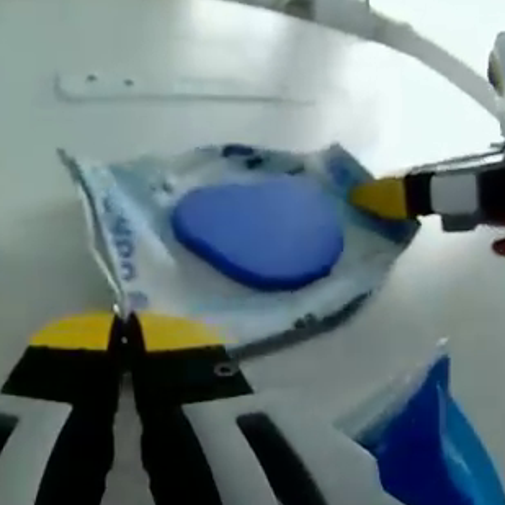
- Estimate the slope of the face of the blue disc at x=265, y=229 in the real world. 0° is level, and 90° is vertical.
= 1 deg
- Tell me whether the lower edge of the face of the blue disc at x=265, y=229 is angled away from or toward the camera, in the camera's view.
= Toward the camera
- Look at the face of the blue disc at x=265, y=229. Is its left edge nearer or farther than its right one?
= Nearer
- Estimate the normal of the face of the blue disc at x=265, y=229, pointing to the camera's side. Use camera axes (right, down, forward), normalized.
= (0.36, -0.63, -0.69)
